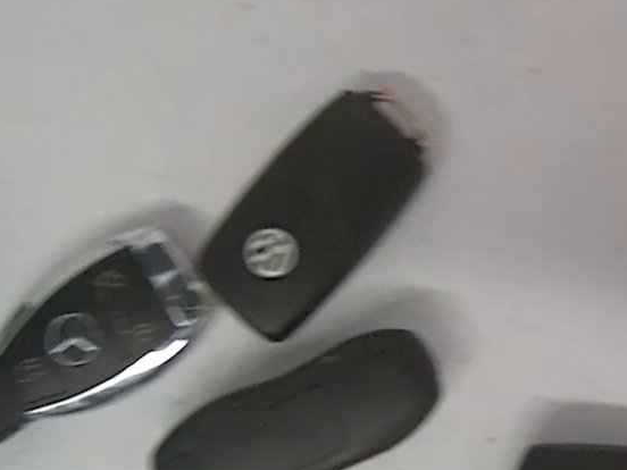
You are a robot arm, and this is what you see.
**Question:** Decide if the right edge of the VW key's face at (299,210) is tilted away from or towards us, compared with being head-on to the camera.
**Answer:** Towards us

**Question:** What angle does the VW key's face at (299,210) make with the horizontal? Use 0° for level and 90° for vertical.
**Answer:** 3 degrees

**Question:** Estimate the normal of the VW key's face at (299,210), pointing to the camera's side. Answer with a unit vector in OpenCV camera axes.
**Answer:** [-0.18, -0.16, -0.97]

